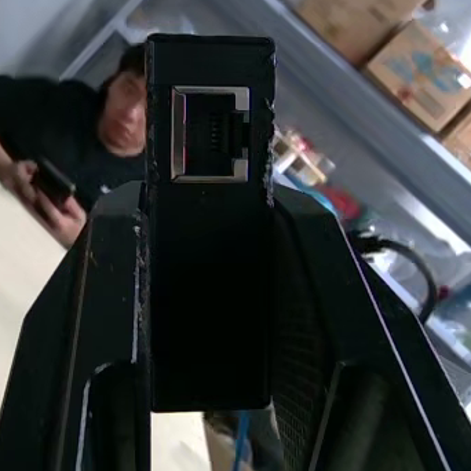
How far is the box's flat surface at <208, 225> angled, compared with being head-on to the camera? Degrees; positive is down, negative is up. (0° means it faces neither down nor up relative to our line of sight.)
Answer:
2
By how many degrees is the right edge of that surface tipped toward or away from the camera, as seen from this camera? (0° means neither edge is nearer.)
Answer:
away by 4 deg
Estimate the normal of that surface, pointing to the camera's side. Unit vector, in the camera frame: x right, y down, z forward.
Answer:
x=0.12, y=0.06, z=-0.99
